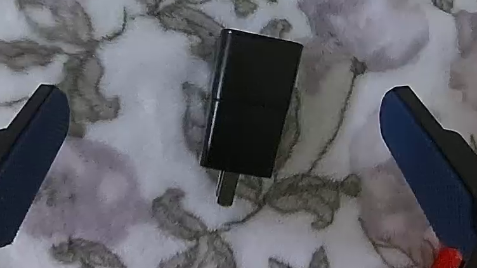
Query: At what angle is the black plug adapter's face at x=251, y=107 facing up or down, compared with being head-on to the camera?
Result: Down by 4°.
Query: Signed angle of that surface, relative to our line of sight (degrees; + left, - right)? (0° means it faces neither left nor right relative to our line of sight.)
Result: -10
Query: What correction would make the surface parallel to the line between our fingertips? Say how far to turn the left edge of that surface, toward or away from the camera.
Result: Turn it away from the camera by 5°.
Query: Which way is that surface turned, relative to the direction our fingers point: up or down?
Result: Up.
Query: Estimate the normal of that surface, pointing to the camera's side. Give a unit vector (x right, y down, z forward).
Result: (0.15, 0.13, -0.98)
